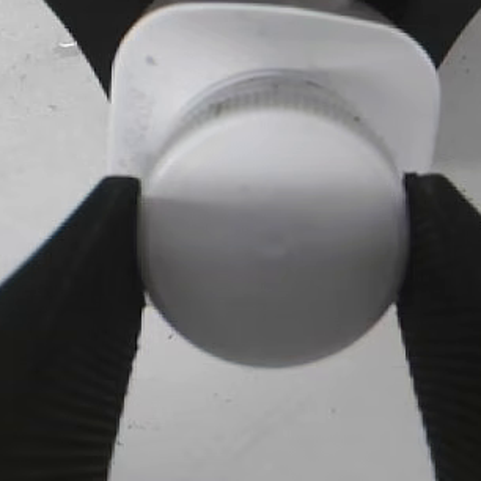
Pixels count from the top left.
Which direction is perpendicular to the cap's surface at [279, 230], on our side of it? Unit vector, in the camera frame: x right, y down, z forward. x=-0.04, y=0.38, z=-0.92
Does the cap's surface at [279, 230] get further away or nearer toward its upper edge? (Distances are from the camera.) Nearer
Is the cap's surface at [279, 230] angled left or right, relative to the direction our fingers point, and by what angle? Left by 1 degree
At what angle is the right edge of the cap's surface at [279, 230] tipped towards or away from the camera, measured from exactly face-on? 0 degrees
